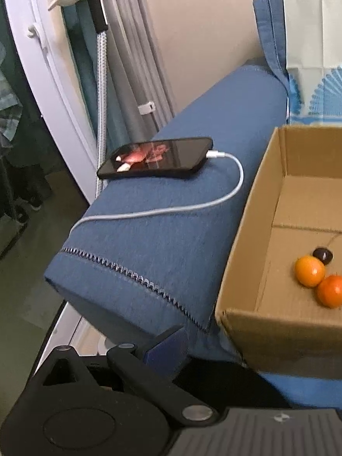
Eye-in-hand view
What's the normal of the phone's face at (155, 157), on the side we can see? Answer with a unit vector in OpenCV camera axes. (-0.33, -0.67, -0.67)
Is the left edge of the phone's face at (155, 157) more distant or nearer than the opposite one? more distant
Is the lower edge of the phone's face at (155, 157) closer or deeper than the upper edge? closer
